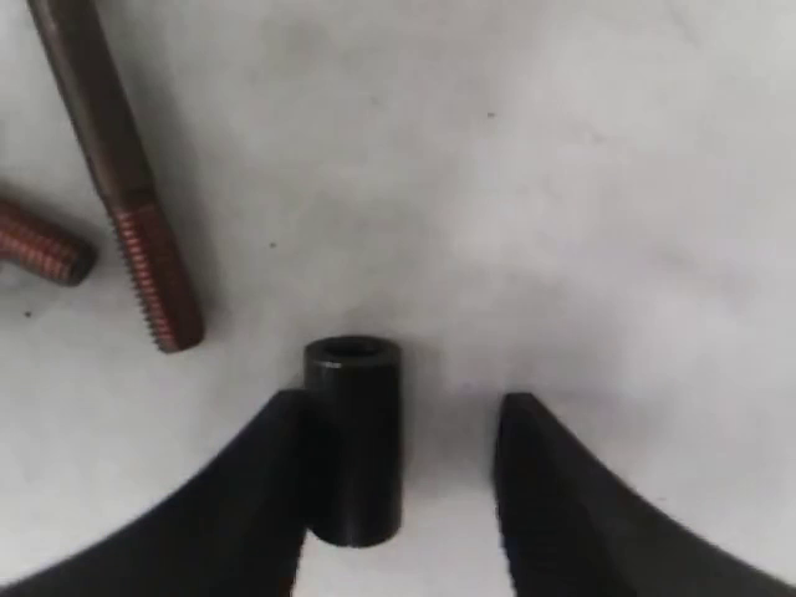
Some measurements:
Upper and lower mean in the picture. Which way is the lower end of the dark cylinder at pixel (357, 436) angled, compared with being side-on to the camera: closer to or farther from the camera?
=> Farther from the camera.
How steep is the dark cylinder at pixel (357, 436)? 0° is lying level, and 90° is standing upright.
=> 1 degree.
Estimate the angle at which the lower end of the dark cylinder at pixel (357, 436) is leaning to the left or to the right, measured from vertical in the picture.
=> 1 degree to the right.
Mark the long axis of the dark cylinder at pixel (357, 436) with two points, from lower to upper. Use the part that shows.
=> (359, 547) and (355, 336)
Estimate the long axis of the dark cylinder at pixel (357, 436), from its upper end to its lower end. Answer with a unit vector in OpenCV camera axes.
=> (0.01, 0.98, 0.19)
